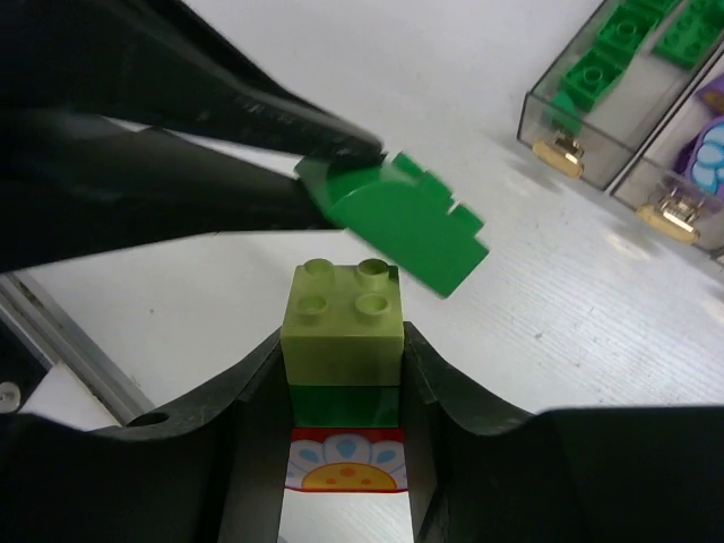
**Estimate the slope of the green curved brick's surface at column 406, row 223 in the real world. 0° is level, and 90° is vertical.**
51 degrees

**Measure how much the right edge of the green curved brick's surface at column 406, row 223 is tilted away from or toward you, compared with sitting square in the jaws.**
Away by 19 degrees

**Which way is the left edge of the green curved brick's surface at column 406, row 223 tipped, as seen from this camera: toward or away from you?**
Toward

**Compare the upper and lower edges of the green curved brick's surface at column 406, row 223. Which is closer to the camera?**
Upper

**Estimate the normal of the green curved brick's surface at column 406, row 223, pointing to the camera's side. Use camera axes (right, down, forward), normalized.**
[0.32, 0.46, -0.83]

